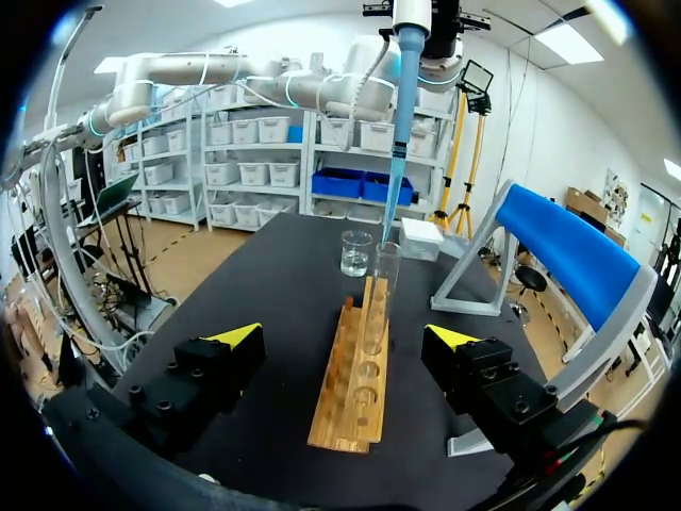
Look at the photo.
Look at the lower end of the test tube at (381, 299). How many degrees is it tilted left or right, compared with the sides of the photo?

left by 10°

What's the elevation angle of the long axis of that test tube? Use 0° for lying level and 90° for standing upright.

87°

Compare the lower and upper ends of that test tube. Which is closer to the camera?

the upper end

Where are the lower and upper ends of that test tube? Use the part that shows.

(370, 355) and (390, 242)

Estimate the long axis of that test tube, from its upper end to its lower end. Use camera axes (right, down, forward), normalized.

x=-0.03, y=0.87, z=0.49

